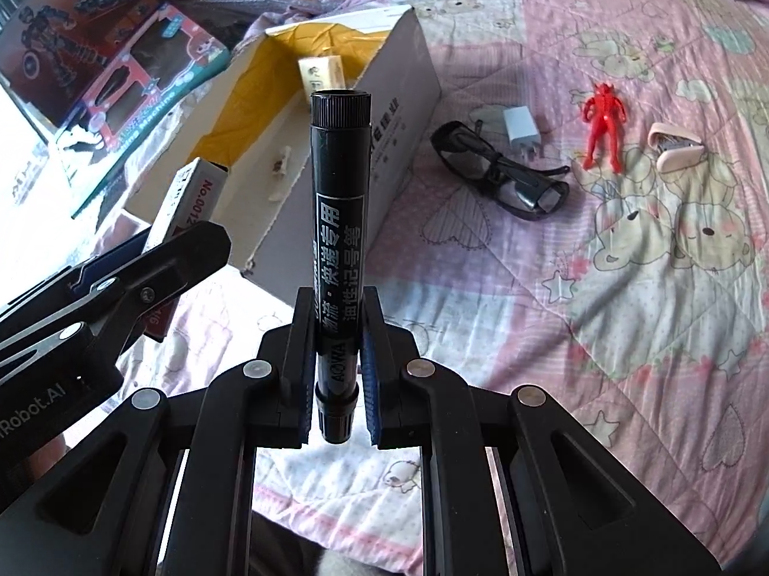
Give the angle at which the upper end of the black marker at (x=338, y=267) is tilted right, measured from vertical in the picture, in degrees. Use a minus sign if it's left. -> 1
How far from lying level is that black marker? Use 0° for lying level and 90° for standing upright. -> 51°
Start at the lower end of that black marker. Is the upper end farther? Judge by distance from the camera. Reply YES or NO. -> NO
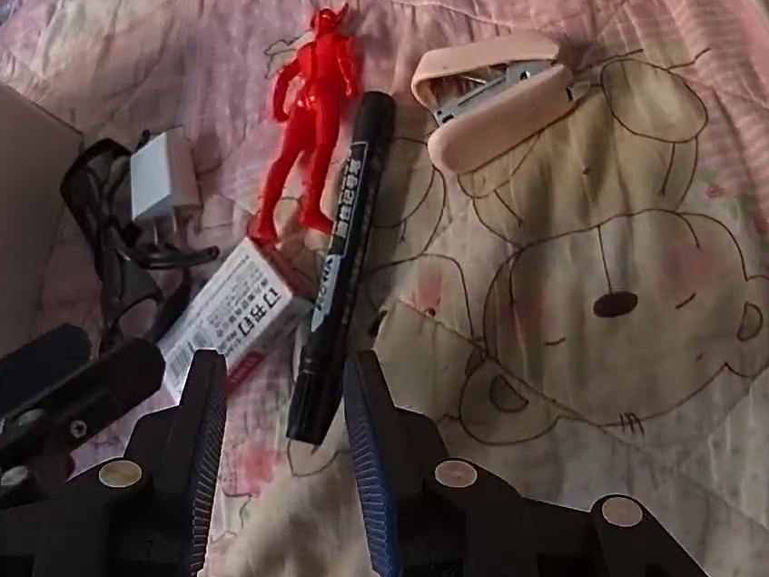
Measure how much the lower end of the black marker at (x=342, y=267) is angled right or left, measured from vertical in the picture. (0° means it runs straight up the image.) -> Left by 12°
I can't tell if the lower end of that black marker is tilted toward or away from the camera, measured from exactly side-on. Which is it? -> Toward
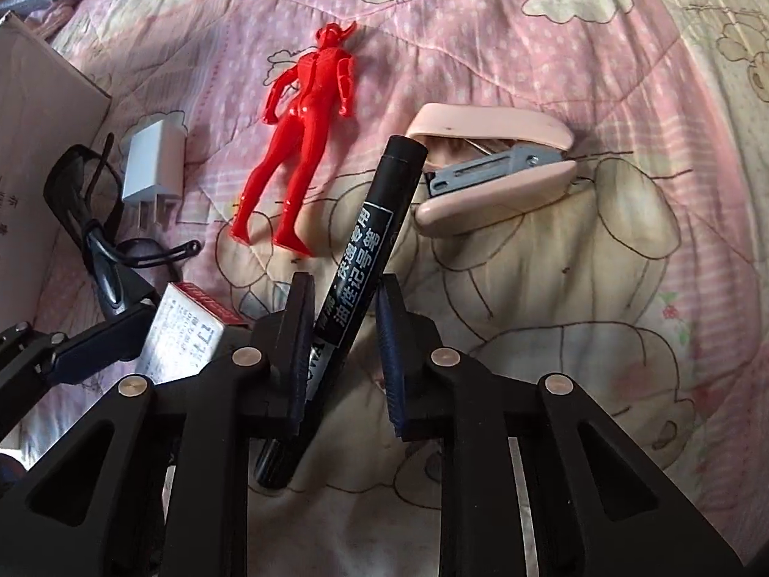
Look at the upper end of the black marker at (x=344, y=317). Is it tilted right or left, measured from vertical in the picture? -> Right
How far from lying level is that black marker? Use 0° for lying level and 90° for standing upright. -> 13°
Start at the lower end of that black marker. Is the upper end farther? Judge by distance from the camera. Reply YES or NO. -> NO
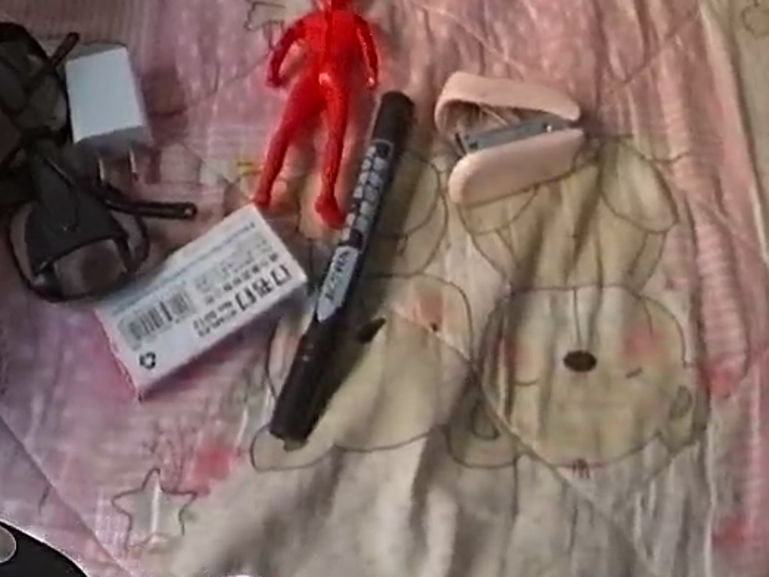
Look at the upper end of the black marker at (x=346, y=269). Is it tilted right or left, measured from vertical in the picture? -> Right
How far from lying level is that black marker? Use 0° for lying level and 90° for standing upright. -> 4°
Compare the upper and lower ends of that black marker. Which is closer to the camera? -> Lower
